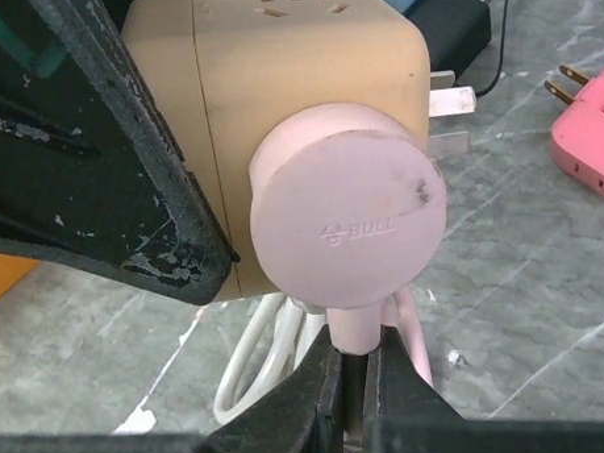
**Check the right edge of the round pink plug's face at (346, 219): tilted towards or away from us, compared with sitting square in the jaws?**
away

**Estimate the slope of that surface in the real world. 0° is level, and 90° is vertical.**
52 deg

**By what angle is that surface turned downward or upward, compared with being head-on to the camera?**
21 deg down

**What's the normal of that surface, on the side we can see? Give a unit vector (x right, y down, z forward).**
[0.06, 0.36, -0.93]

